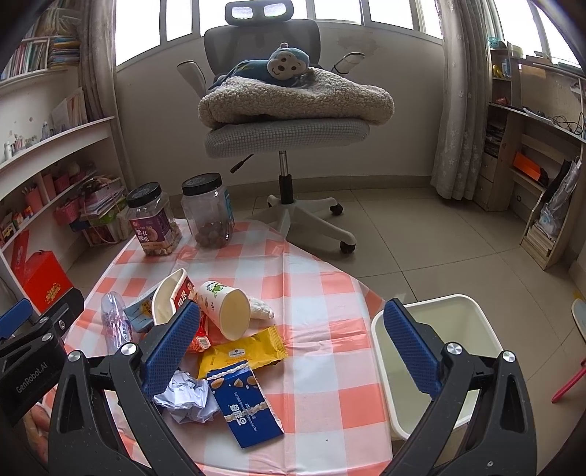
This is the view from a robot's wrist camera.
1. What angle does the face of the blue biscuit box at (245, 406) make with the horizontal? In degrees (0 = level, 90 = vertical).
25°.
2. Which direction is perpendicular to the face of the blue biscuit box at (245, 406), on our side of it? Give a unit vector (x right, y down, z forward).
[0.15, -0.55, -0.83]
